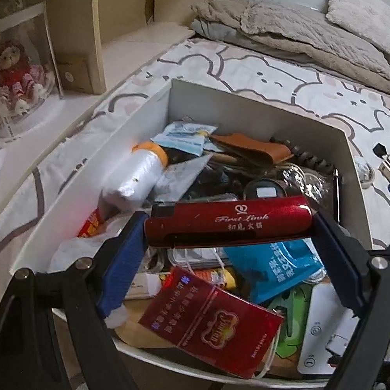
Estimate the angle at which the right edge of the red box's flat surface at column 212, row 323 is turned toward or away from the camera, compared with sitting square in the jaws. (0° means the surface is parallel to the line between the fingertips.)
Away by 4 degrees

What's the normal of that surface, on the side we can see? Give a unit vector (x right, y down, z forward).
[-0.03, -0.47, -0.88]

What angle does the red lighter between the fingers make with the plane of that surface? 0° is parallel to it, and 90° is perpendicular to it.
4 degrees

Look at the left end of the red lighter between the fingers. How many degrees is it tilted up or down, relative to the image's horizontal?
Down by 5 degrees

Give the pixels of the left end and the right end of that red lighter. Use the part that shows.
column 144, row 228 and column 312, row 214

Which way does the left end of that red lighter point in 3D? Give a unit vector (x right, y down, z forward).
[-1.00, 0.07, 0.07]

